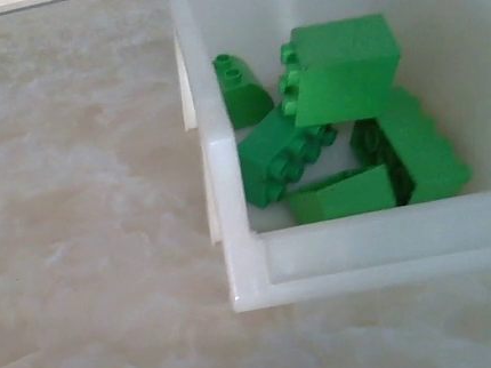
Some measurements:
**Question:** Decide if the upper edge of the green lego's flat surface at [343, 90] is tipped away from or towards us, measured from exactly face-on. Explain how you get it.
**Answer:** Normal (right, down, forward): (0.09, 0.69, -0.72)
Result: towards us

